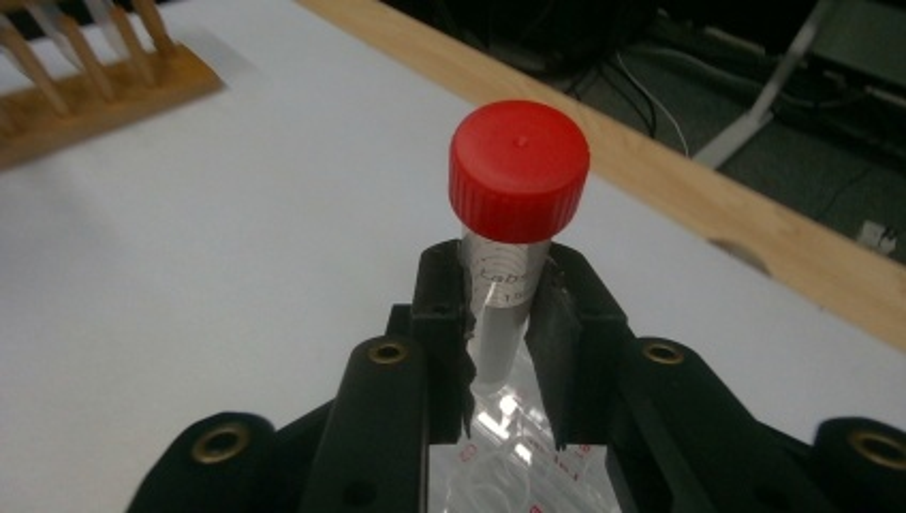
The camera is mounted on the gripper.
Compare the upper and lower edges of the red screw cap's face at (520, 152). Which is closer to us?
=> Lower.
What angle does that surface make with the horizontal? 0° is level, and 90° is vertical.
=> 9°.
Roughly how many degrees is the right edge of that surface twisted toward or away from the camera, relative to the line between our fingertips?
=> Toward by 2°.
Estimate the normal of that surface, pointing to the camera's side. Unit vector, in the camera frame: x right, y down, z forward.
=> (-0.03, -0.51, -0.86)
